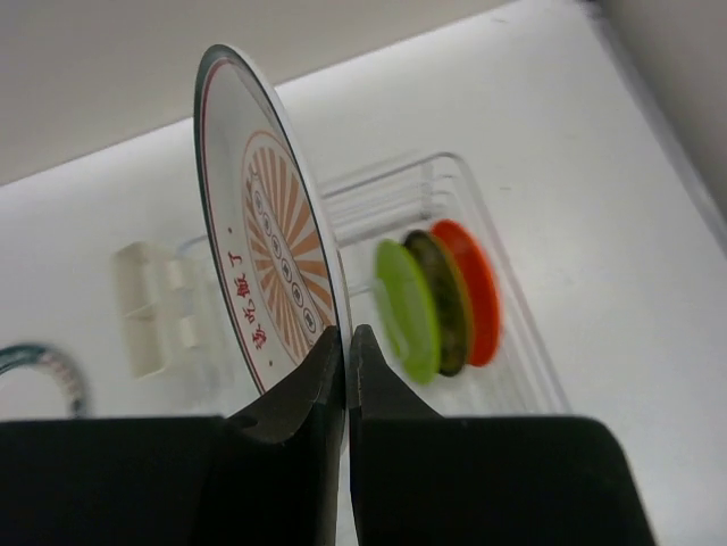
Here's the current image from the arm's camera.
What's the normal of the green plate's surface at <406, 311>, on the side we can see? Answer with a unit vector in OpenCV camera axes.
x=-0.94, y=0.22, z=-0.27

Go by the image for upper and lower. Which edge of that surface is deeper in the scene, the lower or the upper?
lower

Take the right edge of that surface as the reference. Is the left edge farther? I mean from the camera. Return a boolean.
true

